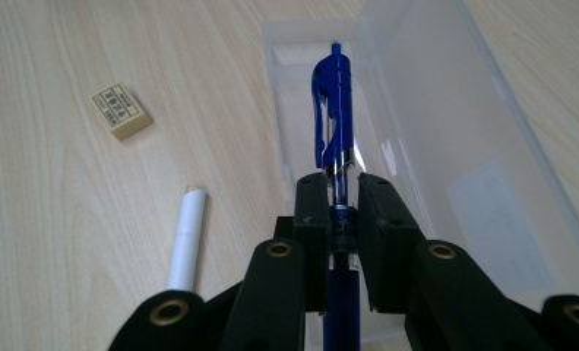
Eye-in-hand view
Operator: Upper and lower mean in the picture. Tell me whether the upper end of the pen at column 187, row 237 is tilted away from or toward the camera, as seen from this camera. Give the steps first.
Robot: Ends: upper column 196, row 187; lower column 178, row 290
Axis, lower to upper (right, down, forward): x=0.05, y=-0.92, z=0.38
Result: Away.
